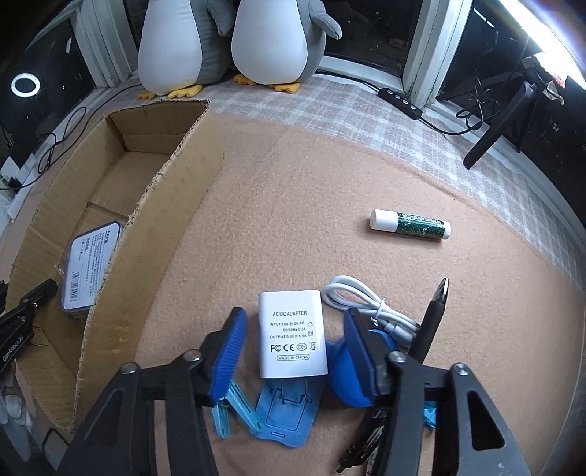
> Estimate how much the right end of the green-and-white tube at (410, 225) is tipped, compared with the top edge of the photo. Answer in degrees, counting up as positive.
-10
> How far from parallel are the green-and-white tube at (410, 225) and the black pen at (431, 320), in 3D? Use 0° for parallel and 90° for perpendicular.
69 degrees.
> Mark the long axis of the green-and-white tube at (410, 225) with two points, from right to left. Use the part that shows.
(450, 233) and (369, 219)
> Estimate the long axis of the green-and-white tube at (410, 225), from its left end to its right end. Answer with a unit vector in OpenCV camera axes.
[0.99, 0.10, -0.04]
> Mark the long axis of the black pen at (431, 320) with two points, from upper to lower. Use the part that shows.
(446, 278) and (413, 360)
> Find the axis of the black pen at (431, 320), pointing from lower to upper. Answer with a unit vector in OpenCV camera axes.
[0.45, -0.87, 0.20]
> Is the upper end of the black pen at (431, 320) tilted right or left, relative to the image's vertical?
Right.
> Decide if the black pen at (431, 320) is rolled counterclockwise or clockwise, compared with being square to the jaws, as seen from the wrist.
Clockwise.
